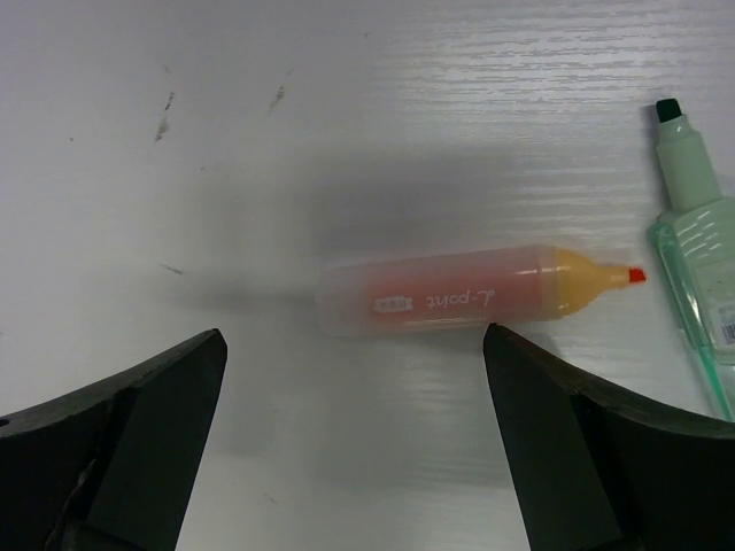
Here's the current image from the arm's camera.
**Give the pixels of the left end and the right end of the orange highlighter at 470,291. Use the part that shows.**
317,308 and 645,272

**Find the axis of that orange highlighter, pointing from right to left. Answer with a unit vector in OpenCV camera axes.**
x=-0.96, y=0.12, z=0.24

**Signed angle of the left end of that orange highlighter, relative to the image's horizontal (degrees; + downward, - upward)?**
6

